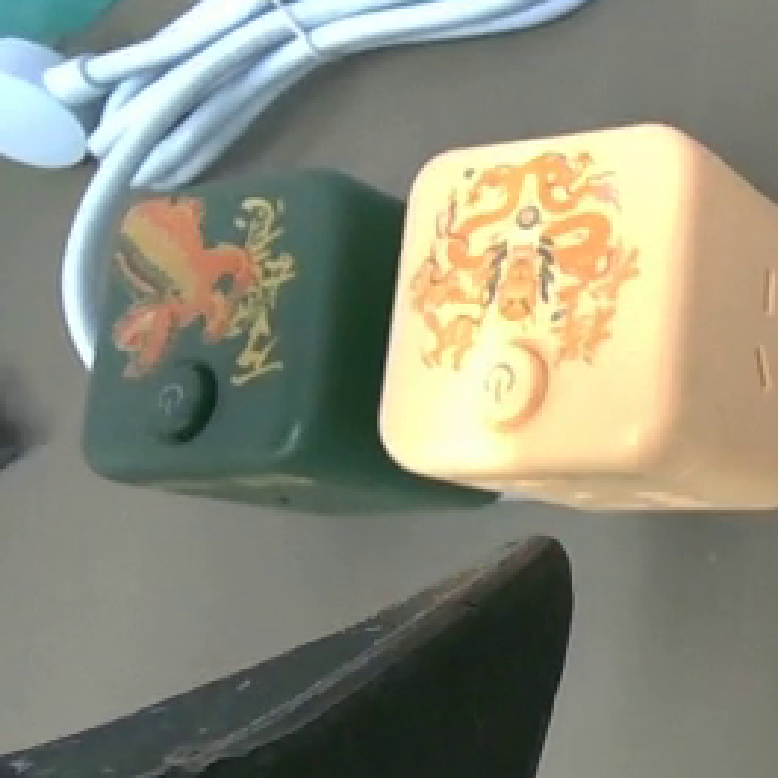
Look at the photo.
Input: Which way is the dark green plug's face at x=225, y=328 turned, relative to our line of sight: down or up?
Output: Up.
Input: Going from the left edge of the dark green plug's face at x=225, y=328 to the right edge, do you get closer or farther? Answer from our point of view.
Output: Closer.
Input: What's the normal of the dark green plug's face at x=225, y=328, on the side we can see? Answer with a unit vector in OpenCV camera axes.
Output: [-0.67, -0.21, -0.72]
